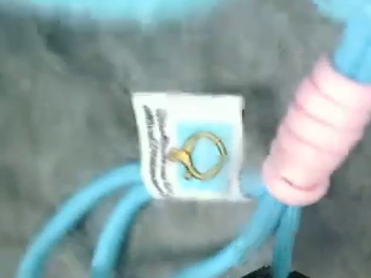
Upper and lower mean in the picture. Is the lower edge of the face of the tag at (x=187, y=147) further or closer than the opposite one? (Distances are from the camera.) Further
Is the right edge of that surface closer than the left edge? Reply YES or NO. YES
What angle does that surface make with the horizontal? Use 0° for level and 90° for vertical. 3 deg
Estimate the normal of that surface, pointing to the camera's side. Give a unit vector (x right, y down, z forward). x=-0.25, y=0.21, z=-0.95
